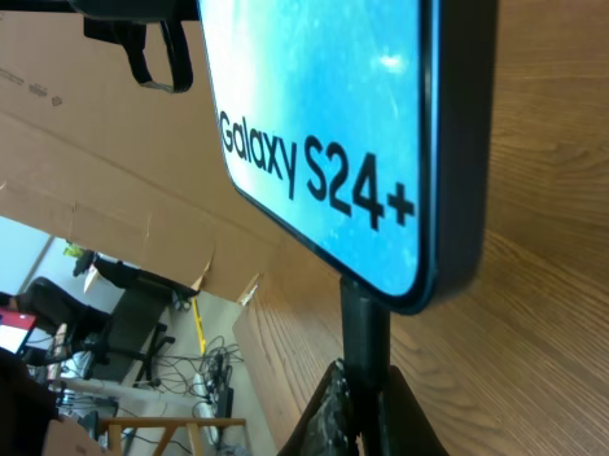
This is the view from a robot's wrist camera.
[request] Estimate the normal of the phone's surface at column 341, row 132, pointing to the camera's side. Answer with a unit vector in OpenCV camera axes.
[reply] (-0.90, 0.22, -0.38)
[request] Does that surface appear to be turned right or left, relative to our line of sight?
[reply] Left
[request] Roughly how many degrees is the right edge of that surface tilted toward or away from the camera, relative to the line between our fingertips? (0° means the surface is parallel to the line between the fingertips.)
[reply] 55° toward
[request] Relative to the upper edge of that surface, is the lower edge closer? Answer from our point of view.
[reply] No
